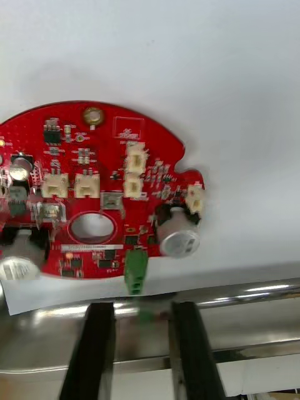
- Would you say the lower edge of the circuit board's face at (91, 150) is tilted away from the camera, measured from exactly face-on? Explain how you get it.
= Normal (right, down, forward): (0.09, 0.61, -0.79)
Result: Yep.
